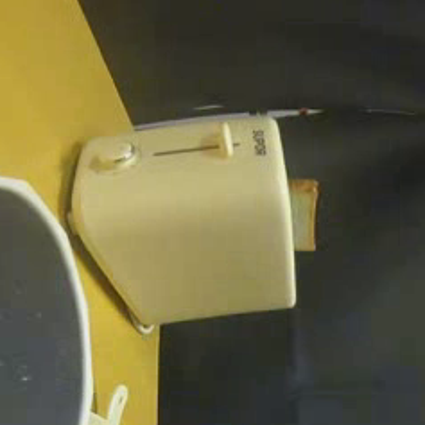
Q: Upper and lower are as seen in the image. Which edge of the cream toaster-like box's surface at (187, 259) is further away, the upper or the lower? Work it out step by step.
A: Normal (right, down, forward): [0.10, 0.73, -0.67]
Result: lower
